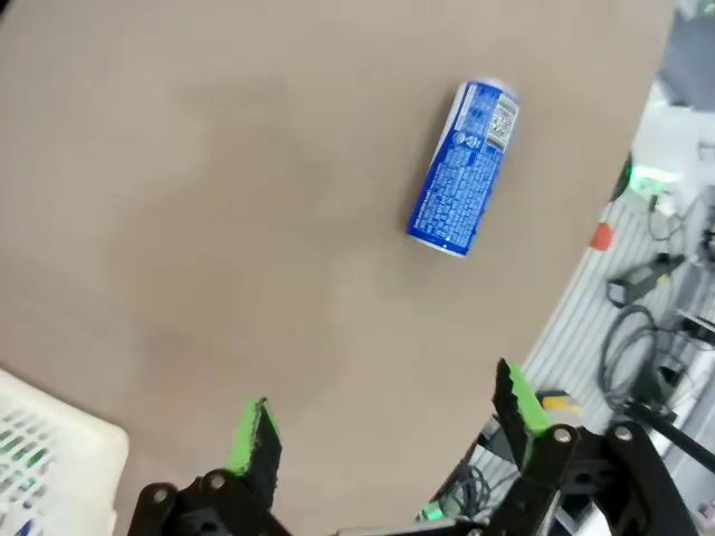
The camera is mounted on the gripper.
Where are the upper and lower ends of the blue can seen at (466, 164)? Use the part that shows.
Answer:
(495, 79) and (435, 248)
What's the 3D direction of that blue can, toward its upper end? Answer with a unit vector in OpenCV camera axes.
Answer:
[0.34, -0.93, -0.13]
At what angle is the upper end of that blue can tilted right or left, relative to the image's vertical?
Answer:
Right by 20 deg.
